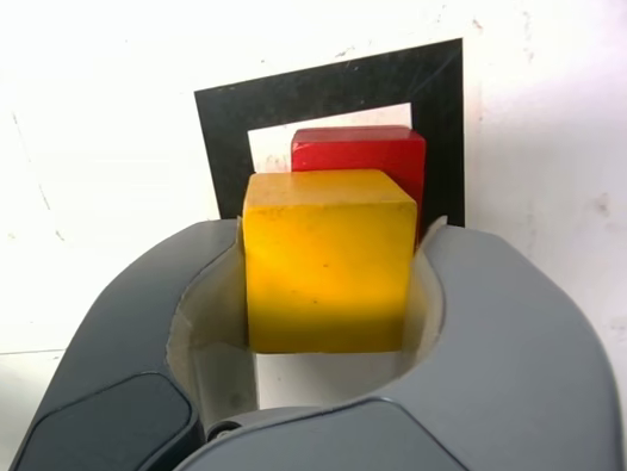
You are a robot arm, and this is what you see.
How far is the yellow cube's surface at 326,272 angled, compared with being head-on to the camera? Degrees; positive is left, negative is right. -5
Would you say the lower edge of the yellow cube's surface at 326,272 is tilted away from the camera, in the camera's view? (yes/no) Yes
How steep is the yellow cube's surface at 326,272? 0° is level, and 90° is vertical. 11°
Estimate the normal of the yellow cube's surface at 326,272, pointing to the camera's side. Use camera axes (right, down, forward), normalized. x=0.05, y=0.15, z=-0.99
